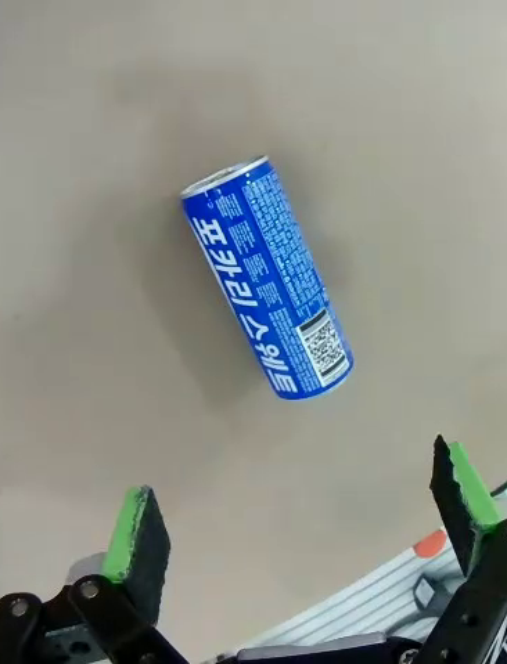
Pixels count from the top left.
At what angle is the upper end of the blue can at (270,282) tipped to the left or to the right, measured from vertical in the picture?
26° left
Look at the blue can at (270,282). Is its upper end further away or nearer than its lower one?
Nearer
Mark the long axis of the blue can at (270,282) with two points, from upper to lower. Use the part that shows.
(216,172) and (322,393)
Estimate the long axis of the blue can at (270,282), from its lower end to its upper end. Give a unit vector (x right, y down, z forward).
(-0.43, -0.83, -0.36)
